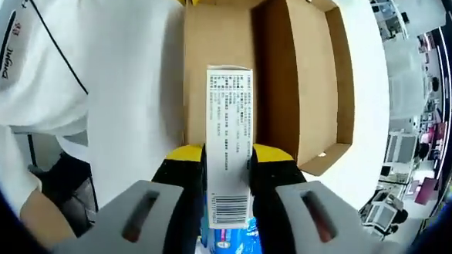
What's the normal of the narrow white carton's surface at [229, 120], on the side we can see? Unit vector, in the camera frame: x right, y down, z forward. x=0.09, y=0.23, z=-0.97
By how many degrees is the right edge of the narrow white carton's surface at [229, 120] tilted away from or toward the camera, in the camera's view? 7° away from the camera
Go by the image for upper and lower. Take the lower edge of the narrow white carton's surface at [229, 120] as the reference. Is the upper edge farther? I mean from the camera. nope
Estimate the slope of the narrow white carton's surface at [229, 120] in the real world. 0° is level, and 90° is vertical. 13°
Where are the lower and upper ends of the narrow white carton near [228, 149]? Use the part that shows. [226, 229] and [229, 66]
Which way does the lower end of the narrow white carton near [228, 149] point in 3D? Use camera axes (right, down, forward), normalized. x=-0.01, y=0.98, z=0.19
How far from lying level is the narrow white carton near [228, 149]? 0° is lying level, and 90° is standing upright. 2°
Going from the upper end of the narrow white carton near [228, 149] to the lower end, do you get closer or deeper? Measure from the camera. deeper
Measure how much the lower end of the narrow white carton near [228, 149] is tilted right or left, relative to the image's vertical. 1° left
